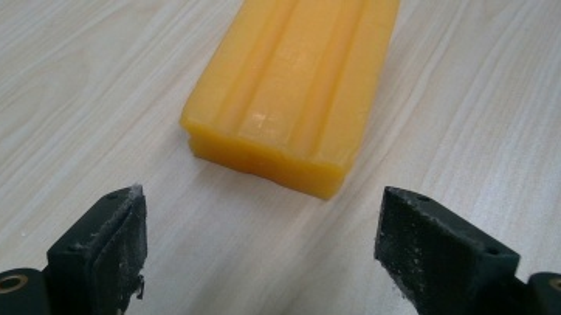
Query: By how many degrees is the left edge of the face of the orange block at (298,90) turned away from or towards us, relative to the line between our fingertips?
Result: away by 3°
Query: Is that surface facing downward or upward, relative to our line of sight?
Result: up
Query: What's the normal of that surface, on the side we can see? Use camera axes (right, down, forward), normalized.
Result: x=0.08, y=-0.48, z=-0.87
